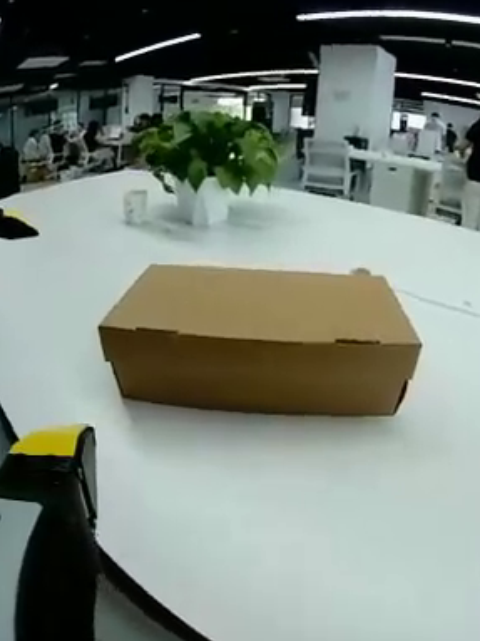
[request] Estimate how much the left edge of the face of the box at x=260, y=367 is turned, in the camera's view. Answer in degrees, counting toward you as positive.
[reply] -5
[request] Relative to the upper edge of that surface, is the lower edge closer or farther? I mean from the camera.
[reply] farther
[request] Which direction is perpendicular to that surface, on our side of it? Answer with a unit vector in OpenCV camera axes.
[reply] [-0.12, 0.55, -0.82]
